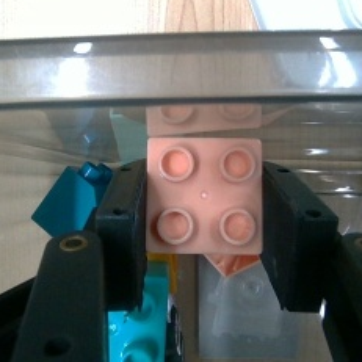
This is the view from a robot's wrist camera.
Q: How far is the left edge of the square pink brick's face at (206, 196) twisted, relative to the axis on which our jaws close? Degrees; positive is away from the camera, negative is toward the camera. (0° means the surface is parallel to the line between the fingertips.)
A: 3
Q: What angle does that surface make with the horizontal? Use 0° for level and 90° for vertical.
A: 6 degrees.
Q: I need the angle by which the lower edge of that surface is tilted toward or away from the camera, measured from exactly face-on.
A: 1 degree toward the camera.
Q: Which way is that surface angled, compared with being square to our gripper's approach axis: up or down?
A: Up.
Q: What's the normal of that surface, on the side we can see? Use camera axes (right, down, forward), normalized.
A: (0.00, -0.06, -1.00)
